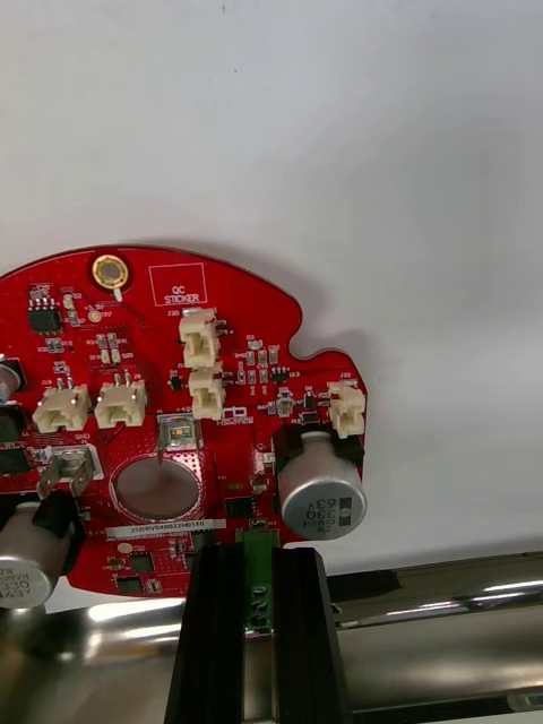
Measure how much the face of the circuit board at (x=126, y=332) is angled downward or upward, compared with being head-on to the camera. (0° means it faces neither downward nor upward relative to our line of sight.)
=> Downward by 22°.
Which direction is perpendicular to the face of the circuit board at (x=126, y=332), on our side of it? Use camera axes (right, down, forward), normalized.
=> x=0.15, y=0.43, z=-0.89
